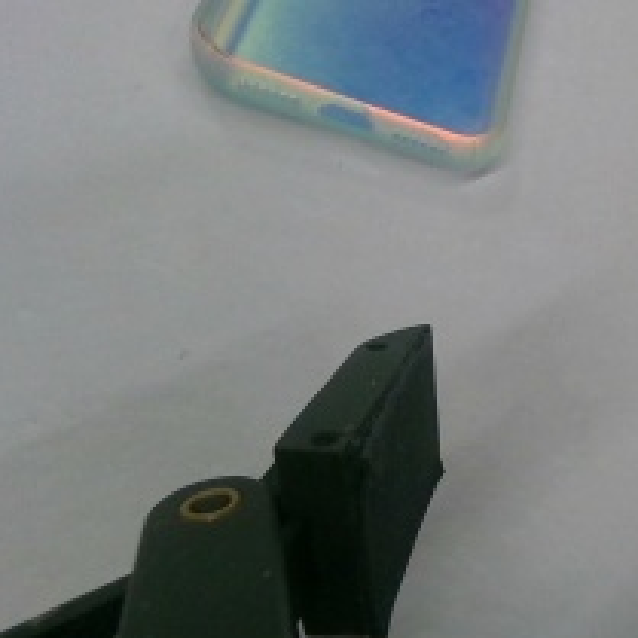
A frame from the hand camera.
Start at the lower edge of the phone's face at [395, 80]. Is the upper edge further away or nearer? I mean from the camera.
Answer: Further away
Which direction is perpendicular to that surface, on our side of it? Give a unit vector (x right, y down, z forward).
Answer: x=0.00, y=-0.44, z=-0.90
